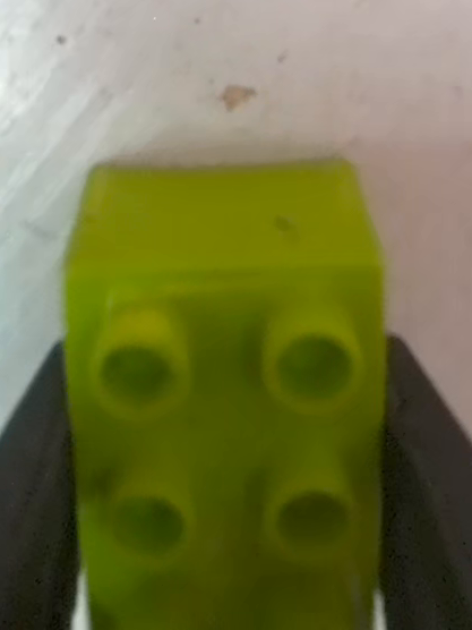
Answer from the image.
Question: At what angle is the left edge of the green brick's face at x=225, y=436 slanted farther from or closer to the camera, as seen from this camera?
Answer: 1° closer to the camera.

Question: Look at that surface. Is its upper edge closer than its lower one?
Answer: Yes.

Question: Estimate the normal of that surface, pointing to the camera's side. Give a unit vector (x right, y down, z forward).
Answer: (0.02, 0.55, -0.83)

